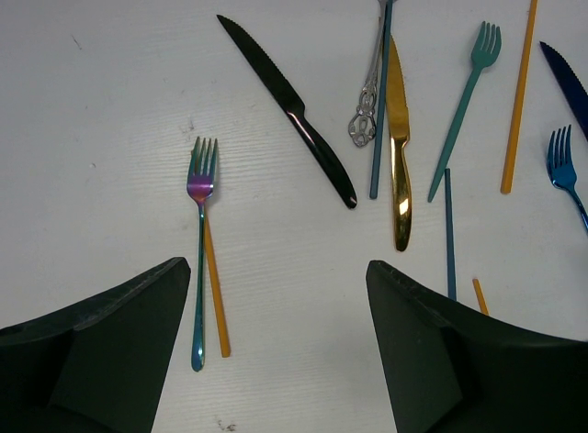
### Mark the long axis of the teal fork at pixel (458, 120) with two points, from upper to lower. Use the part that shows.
(495, 24) and (427, 201)

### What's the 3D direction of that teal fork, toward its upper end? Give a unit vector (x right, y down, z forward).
(0.35, -0.94, 0.00)

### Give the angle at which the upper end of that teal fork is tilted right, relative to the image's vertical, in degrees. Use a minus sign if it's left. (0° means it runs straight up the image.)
21

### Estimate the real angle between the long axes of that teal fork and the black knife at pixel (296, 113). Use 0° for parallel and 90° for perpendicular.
55°

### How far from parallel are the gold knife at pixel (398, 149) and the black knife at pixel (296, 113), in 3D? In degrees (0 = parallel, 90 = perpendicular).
32°

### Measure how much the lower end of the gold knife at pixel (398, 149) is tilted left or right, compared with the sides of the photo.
3° right

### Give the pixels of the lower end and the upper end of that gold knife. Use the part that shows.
(403, 250) and (393, 37)

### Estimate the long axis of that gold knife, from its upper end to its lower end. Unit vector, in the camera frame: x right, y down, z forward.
(0.04, 1.00, -0.04)

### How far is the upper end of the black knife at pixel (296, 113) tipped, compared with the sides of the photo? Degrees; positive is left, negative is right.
35

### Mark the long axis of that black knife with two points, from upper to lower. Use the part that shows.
(223, 10) and (358, 204)

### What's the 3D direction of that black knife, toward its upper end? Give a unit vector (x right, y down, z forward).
(-0.56, -0.82, 0.04)

